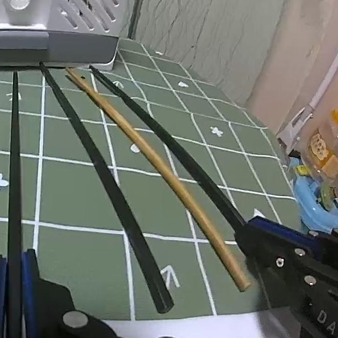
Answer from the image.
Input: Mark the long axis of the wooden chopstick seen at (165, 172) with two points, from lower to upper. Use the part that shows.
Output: (247, 288) and (67, 68)
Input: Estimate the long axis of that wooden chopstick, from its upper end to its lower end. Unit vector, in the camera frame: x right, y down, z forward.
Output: (0.60, 0.68, -0.42)
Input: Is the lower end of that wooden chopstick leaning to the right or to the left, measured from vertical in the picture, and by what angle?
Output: 39° to the right
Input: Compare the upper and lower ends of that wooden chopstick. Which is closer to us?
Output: the lower end
